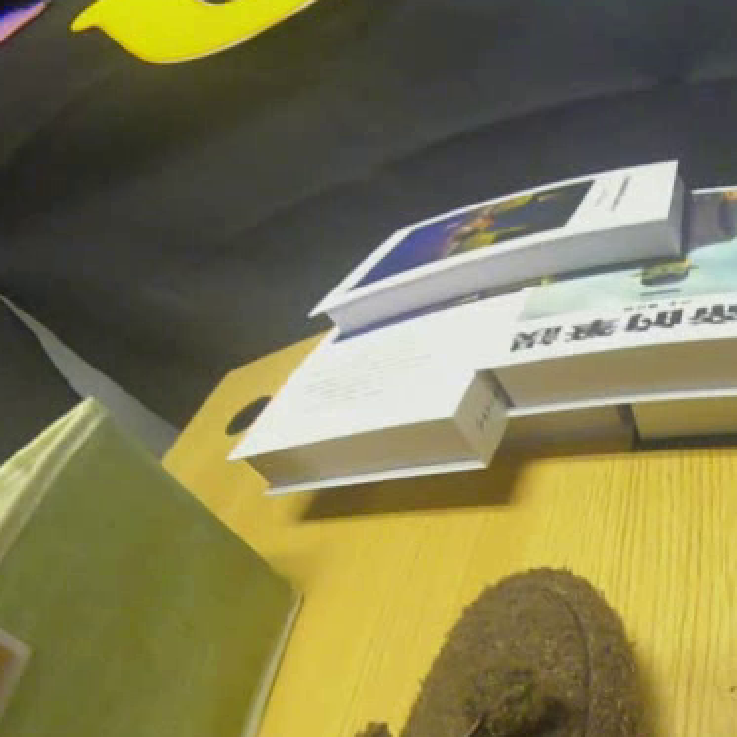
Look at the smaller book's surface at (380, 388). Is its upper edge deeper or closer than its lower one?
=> Deeper.
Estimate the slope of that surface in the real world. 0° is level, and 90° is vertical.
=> 1 degree.
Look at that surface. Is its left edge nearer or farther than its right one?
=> Farther.
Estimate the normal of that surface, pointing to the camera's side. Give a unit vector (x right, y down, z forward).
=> (-0.57, -0.73, -0.38)
